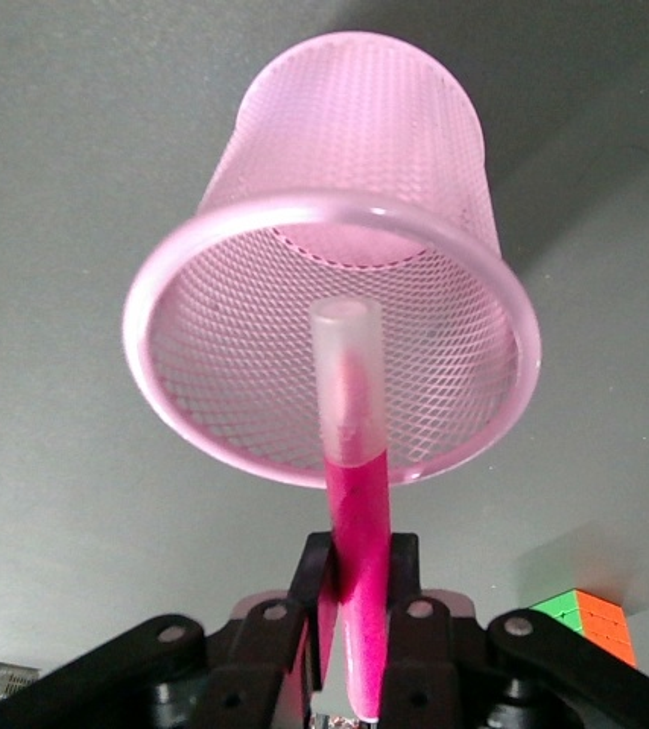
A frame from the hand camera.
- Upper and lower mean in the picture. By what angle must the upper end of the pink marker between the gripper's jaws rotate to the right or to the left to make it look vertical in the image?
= Turn it right by 4 degrees
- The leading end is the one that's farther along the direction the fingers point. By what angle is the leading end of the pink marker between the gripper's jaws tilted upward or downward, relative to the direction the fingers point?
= Down by 70 degrees
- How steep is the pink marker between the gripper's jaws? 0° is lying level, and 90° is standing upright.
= 21 degrees
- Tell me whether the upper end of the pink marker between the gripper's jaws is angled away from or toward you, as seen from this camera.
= Toward
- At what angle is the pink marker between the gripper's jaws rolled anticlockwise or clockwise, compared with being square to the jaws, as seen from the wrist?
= 0 degrees
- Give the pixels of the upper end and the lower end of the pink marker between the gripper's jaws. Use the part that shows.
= <345, 298> and <372, 718>
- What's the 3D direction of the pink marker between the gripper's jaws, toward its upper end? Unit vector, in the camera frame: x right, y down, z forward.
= x=-0.07, y=-0.91, z=-0.41
